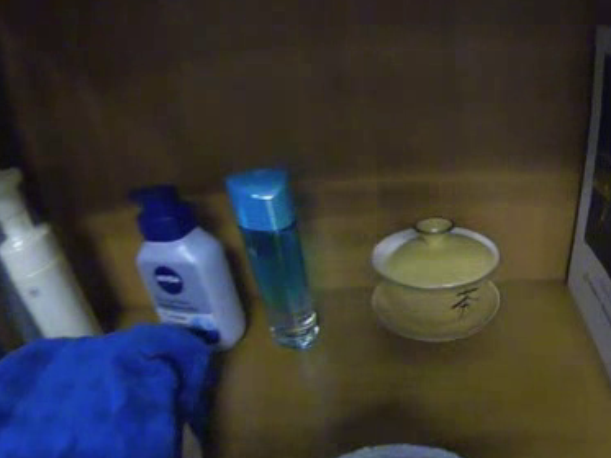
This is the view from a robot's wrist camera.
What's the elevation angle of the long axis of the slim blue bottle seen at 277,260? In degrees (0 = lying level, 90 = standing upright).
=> 89 degrees
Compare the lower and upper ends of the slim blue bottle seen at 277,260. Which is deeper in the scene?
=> the lower end
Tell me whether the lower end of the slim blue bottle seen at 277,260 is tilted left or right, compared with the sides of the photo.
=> right
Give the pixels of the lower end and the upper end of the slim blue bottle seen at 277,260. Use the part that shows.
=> 303,350 and 253,170
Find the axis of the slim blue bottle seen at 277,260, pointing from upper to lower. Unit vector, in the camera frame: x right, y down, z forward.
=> [0.18, 0.89, 0.43]
